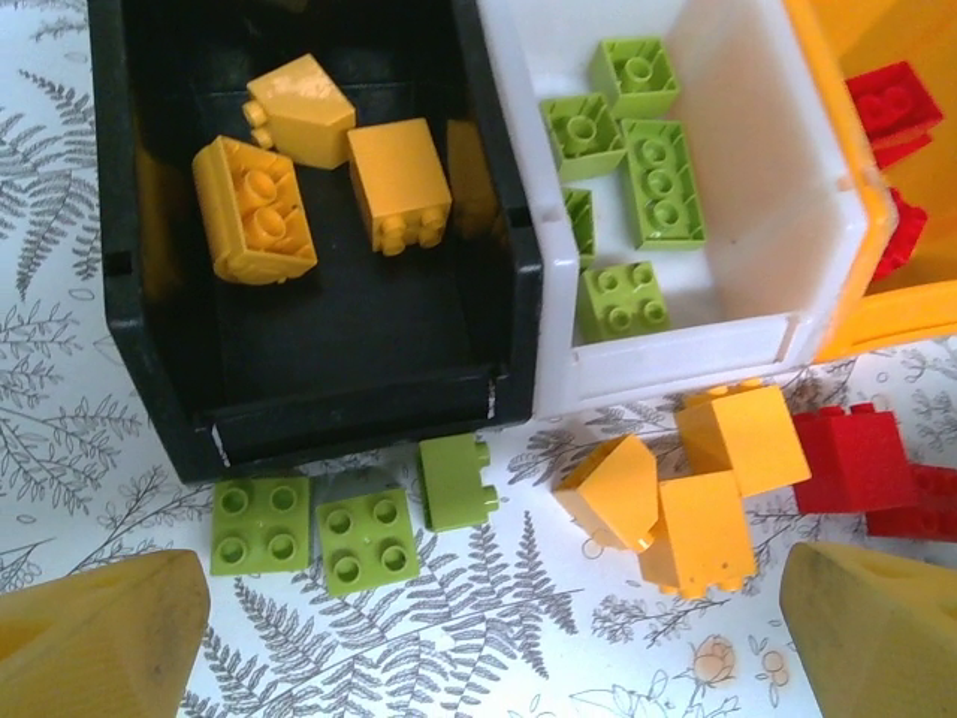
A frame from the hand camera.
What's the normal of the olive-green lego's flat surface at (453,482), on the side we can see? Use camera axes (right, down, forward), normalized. x=0.19, y=-0.28, z=-0.94
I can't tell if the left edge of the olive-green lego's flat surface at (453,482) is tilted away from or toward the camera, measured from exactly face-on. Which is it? toward
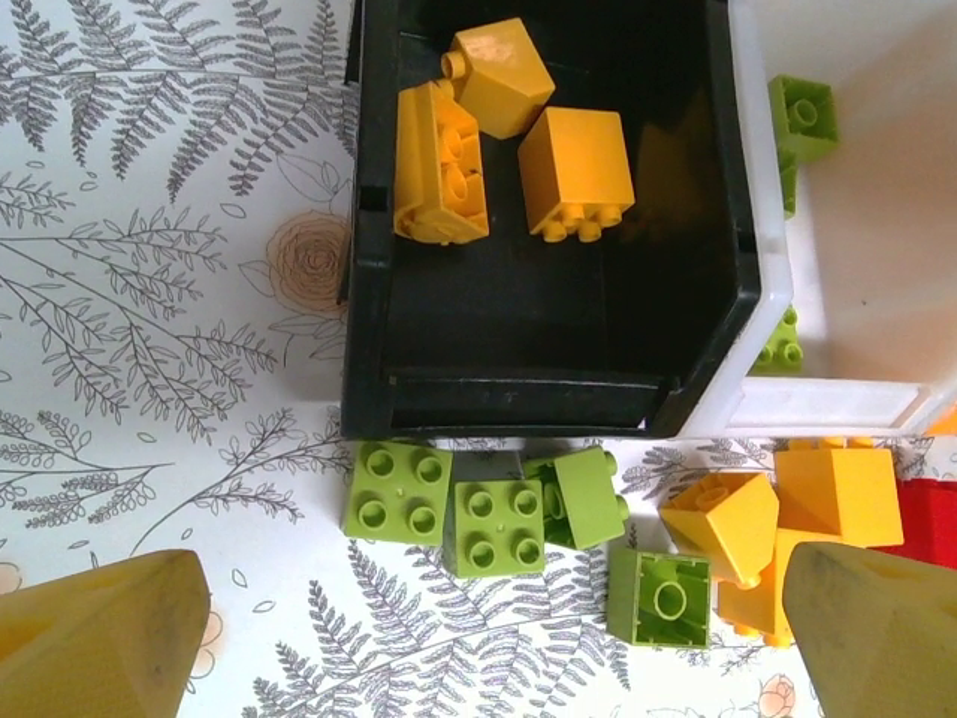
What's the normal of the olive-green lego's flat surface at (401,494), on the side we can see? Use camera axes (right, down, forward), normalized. x=0.28, y=-0.20, z=-0.94
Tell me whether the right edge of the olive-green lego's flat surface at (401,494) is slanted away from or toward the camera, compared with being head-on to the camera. away
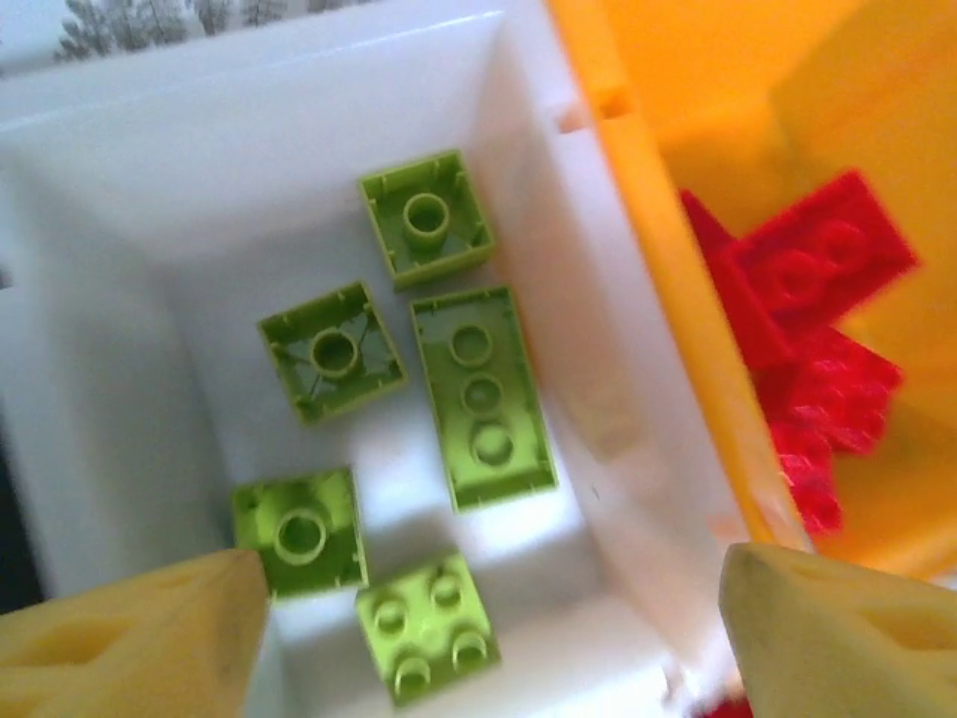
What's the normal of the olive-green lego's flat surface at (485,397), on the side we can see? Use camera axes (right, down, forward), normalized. x=0.10, y=-0.07, z=-0.99
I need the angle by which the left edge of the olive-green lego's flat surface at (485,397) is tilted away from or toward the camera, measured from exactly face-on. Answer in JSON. {"direction": "toward", "degrees": 6}
